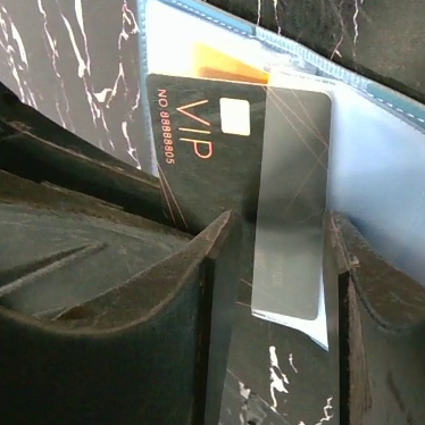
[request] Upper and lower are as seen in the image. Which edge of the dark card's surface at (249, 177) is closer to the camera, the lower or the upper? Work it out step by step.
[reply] Normal (right, down, forward): [-0.43, 0.52, -0.74]
Result: upper
